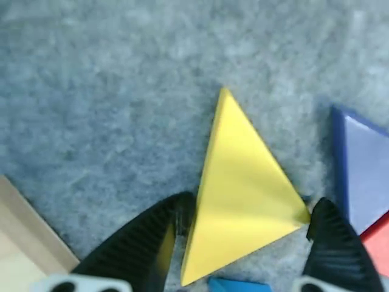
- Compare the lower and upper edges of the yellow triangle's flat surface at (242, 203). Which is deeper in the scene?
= The lower edge
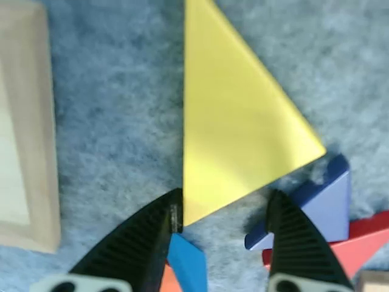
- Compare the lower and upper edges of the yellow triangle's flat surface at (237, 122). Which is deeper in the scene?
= The lower edge
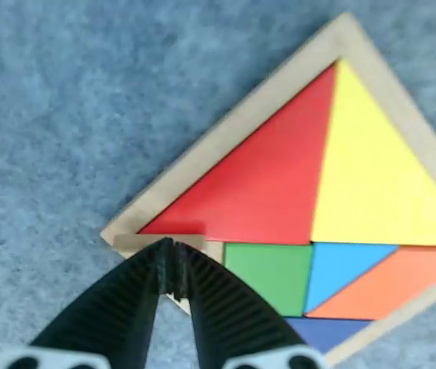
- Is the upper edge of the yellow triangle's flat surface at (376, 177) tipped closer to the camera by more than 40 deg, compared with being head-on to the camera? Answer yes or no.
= No
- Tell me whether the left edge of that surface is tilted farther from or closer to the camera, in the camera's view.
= Closer to the camera
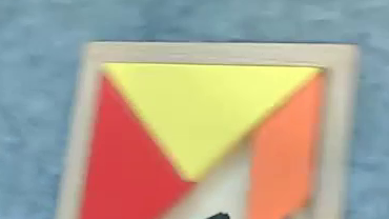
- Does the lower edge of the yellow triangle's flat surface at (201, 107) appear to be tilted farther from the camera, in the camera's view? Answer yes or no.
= No
